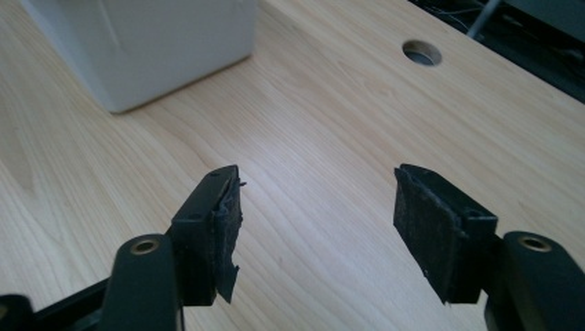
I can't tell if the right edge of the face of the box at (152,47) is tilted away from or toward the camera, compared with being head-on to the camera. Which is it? away from the camera
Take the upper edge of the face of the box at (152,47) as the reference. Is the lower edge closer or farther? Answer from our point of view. farther
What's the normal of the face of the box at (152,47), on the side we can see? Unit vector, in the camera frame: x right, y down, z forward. [0.63, 0.71, -0.32]
